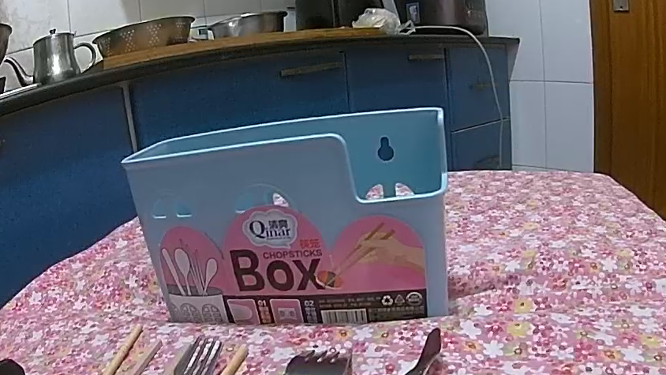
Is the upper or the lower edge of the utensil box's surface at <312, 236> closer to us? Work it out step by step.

Normal (right, down, forward): [-0.18, 0.30, -0.94]
Result: The upper edge.

